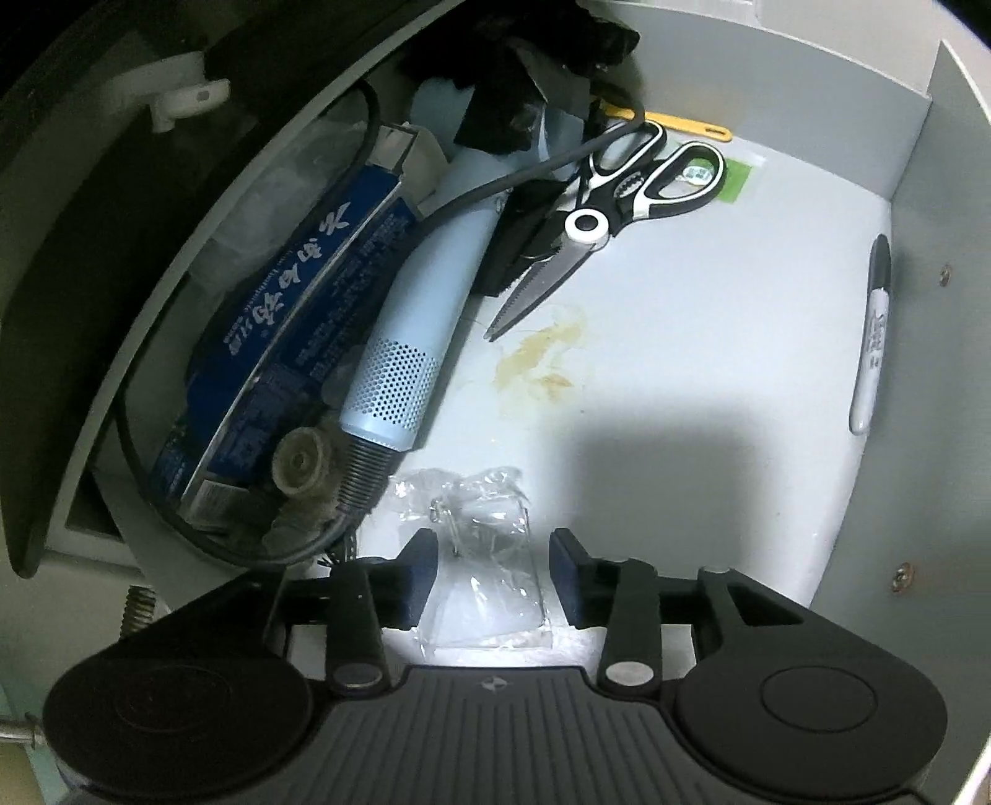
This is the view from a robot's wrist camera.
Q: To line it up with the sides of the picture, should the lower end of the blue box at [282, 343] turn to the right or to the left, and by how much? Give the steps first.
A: Ends: lower [184, 519]; upper [405, 183]
Result: turn it right by 33°
